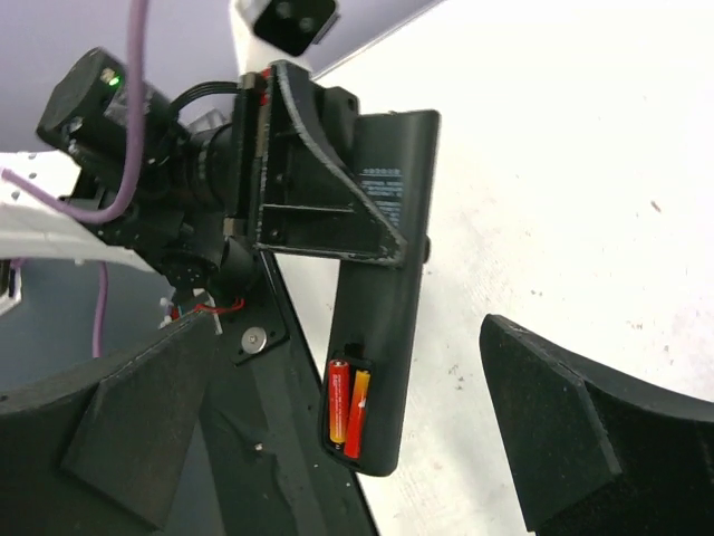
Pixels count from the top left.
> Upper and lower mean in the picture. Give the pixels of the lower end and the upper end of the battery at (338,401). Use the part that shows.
(338,445) and (338,360)
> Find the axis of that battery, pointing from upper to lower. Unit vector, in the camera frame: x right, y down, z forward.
x=0.00, y=1.00, z=0.00
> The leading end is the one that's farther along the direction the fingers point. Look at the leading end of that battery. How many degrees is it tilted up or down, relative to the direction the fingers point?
40 degrees up
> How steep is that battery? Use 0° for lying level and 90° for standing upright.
24 degrees
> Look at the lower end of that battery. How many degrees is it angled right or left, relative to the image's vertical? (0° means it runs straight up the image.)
0 degrees
